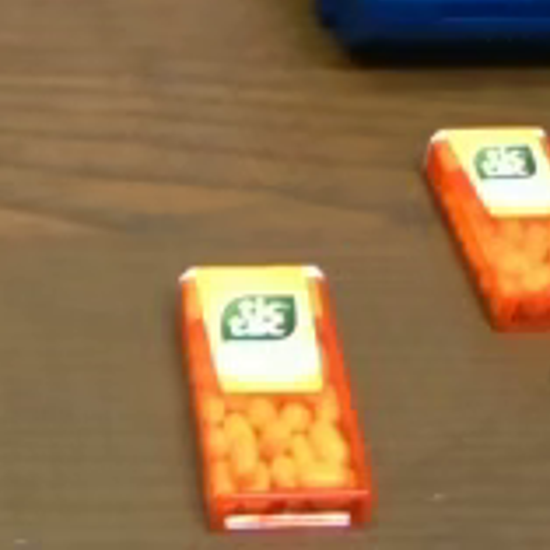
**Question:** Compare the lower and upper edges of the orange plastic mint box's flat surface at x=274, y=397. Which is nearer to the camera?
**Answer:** lower

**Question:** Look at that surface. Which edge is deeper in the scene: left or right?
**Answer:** right

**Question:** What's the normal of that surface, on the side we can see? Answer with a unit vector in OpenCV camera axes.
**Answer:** [0.13, -0.62, -0.77]

